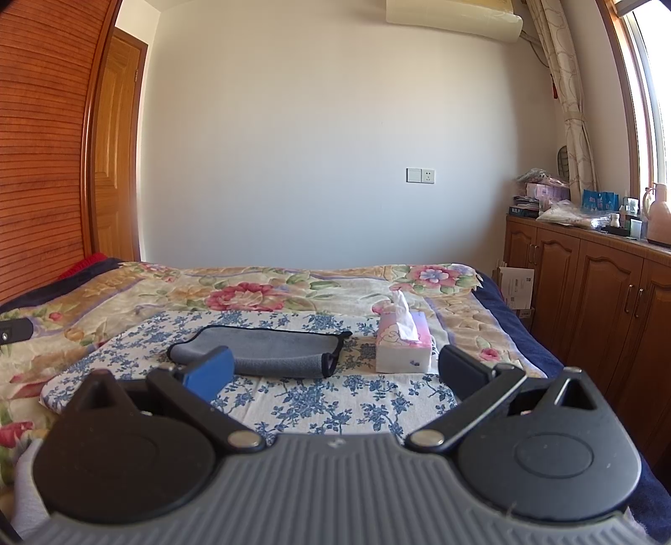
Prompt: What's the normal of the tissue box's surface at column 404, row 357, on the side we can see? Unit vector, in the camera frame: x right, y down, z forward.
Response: [-0.18, 0.10, -0.98]

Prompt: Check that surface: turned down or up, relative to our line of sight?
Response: down

